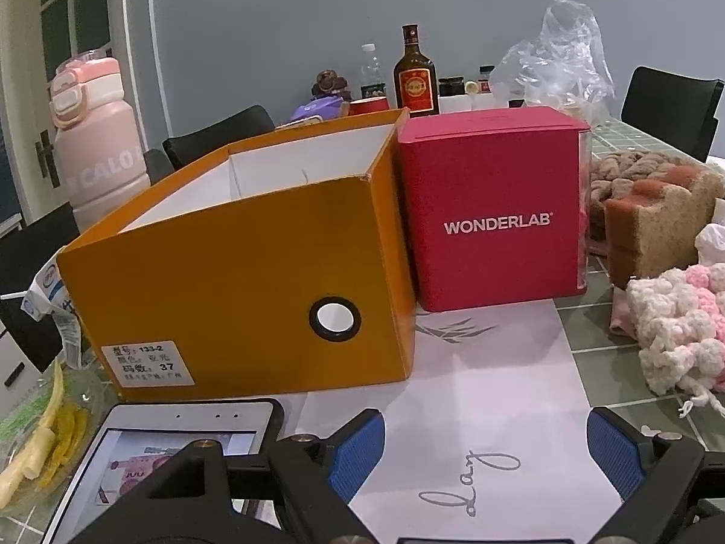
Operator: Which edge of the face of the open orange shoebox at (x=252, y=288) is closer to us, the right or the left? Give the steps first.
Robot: Normal (right, down, forward): (-0.11, 0.45, -0.88)
Result: Right
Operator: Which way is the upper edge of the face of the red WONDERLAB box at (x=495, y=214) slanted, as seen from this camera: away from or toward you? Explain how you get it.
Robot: Normal (right, down, forward): (-0.11, 0.46, -0.88)
Result: Toward
